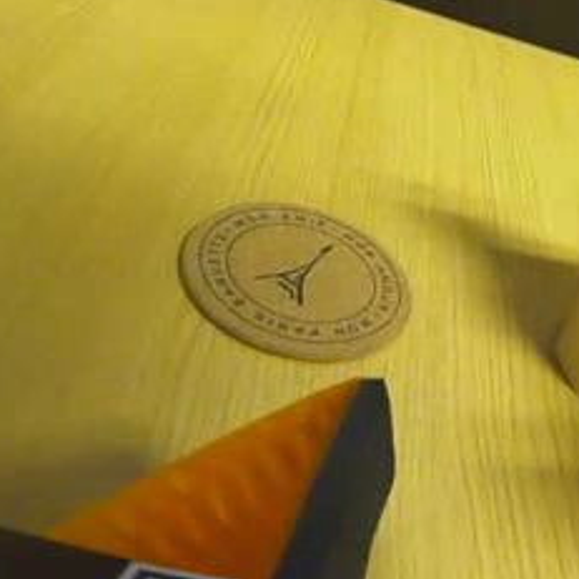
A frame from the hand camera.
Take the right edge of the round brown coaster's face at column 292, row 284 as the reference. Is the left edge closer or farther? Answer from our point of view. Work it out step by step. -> Normal (right, down, forward): x=0.23, y=-0.67, z=-0.71
Result: Closer
